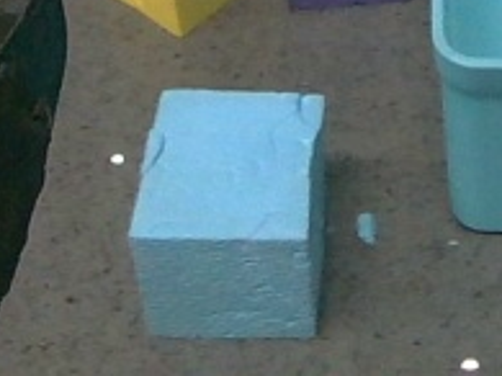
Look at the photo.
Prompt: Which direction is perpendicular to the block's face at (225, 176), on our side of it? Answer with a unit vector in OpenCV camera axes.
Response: (-0.08, -0.58, -0.81)

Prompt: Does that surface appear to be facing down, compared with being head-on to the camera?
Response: No.

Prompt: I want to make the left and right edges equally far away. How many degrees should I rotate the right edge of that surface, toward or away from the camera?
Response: Turn it 7 degrees away from the camera.

